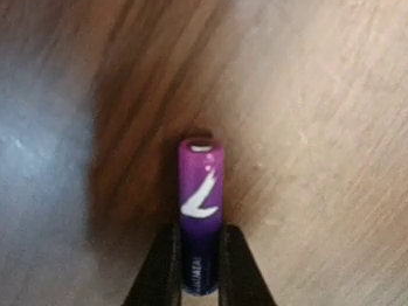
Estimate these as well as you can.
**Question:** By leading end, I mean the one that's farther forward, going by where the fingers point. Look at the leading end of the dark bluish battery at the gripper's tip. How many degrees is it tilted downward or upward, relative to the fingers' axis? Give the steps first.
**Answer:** Ends: upper (x=203, y=138); lower (x=199, y=295)
Axis, lower to upper (right, down, forward): x=0.02, y=-0.92, z=-0.38
Fingers: x=-0.01, y=-0.66, z=0.75
Result: Up by 71°

